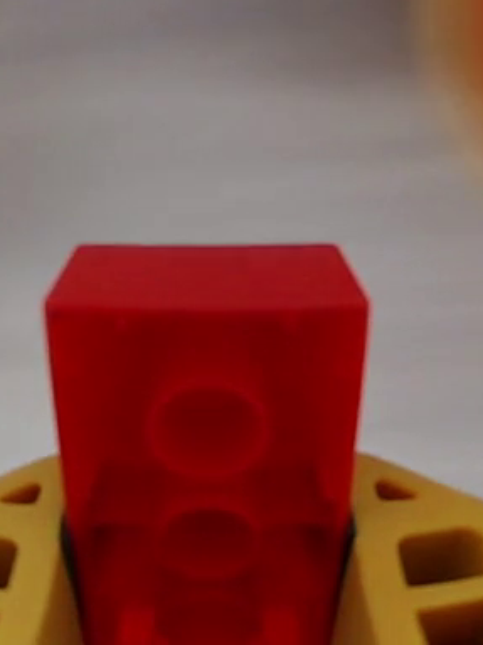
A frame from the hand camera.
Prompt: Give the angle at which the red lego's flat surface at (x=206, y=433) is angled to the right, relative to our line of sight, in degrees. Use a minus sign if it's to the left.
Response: 4

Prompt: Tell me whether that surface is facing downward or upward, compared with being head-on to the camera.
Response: down

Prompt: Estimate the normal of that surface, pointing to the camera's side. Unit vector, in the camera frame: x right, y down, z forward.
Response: x=0.10, y=0.41, z=-0.90

